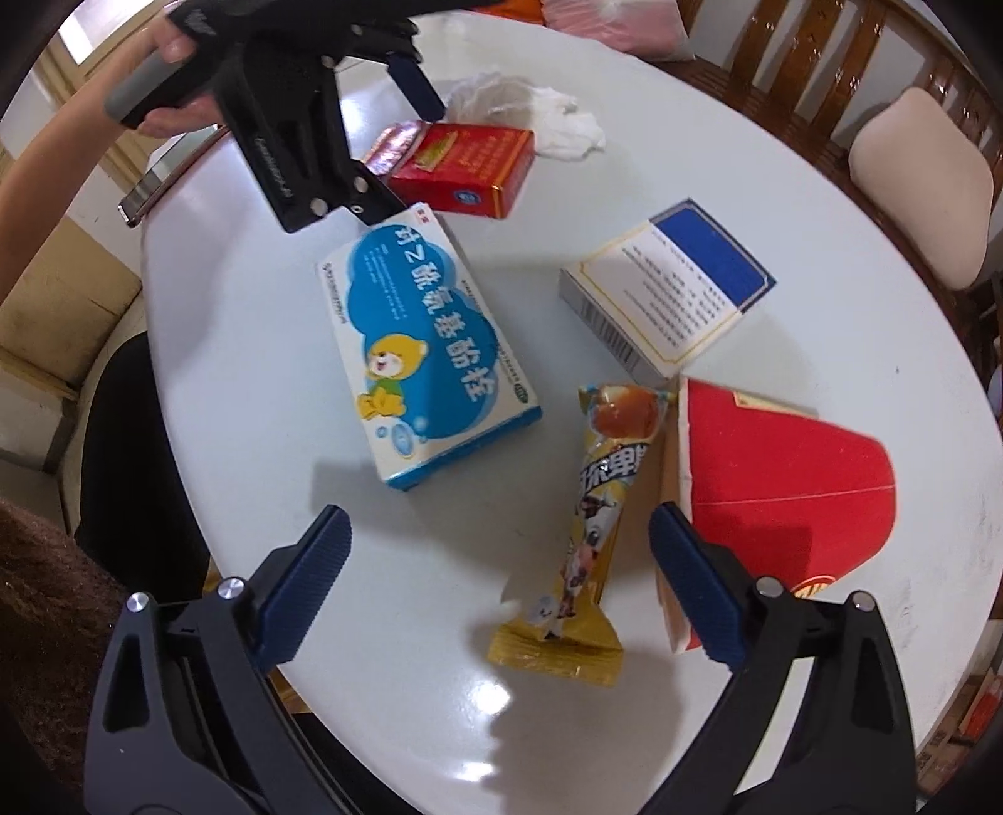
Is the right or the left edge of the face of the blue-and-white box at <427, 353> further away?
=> the left edge
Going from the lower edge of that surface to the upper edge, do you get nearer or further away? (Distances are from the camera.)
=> further away
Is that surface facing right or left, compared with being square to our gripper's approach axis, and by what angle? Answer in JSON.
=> {"direction": "left", "degrees": 7}
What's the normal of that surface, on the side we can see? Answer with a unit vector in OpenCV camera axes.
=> [-0.10, -0.24, -0.97]
